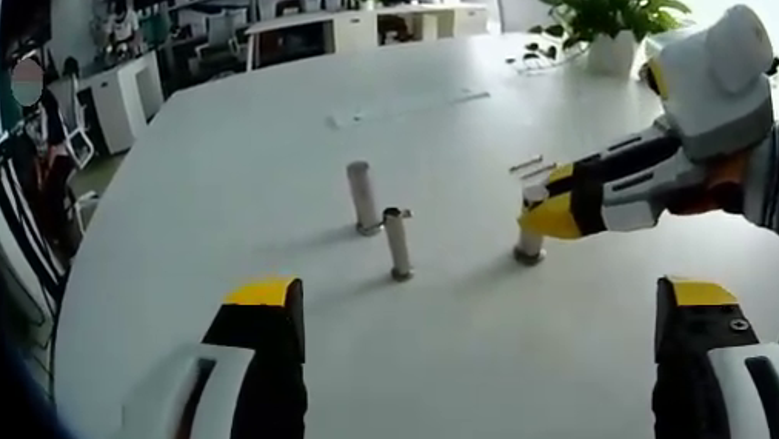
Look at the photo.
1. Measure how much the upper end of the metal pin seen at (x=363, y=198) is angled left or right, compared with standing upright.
Left by 1°.
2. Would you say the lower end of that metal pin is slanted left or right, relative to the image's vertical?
Right.
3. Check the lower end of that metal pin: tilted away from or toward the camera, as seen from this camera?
Away.
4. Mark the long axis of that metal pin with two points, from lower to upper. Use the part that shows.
(x=371, y=234) and (x=355, y=162)
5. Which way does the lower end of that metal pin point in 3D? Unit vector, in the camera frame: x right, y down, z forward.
x=0.13, y=0.77, z=0.63
